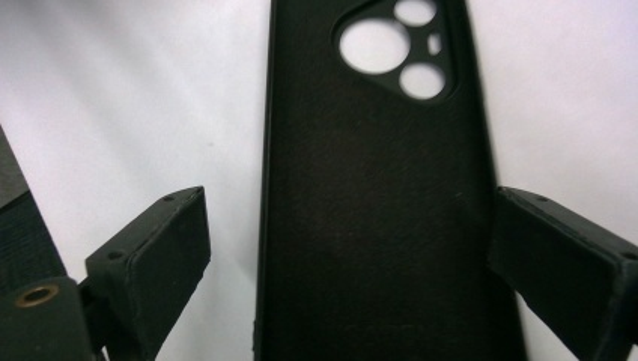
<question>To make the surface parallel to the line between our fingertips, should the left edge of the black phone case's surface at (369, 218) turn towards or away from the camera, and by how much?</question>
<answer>turn it towards the camera by 2°</answer>
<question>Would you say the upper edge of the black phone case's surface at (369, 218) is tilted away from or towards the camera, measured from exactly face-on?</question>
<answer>away</answer>
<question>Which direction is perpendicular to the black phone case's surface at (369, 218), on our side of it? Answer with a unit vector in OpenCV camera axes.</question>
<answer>[-0.02, -0.26, -0.97]</answer>
